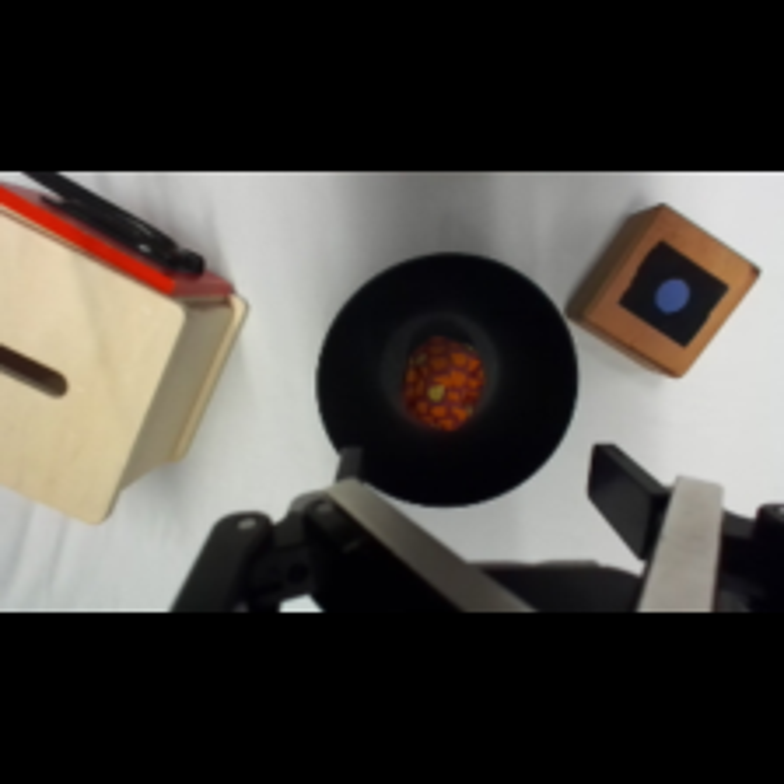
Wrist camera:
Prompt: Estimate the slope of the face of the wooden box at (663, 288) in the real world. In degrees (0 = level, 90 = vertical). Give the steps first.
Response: Normal (right, down, forward): [-0.03, 0.19, -0.98]
Up: [-0.02, 0.20, -0.98]
Result: 1°

